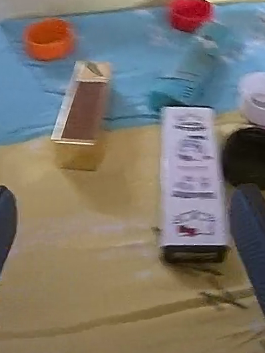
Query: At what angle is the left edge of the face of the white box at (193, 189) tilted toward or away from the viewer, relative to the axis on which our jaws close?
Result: 2° away.
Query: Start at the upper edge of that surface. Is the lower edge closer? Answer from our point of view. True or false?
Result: True.
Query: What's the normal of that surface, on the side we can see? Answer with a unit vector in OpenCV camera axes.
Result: x=-0.02, y=-0.62, z=-0.78
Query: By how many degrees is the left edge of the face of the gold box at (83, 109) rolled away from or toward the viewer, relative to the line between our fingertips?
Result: 0°.
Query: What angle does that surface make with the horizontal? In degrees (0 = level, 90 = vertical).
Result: 2°.
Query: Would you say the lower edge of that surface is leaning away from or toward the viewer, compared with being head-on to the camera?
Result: Toward.
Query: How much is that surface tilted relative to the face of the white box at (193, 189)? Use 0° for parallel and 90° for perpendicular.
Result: 3°.
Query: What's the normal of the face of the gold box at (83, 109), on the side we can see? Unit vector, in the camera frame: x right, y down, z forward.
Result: x=0.03, y=-0.62, z=-0.79
